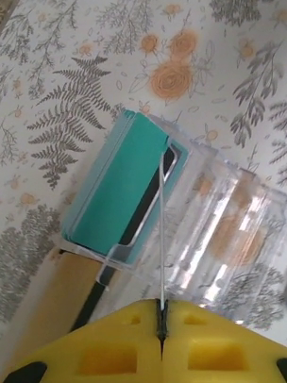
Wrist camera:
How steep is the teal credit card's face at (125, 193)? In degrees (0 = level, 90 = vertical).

64°.

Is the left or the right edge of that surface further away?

The right edge.

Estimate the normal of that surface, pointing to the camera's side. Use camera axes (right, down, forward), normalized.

(0.54, 0.24, -0.81)

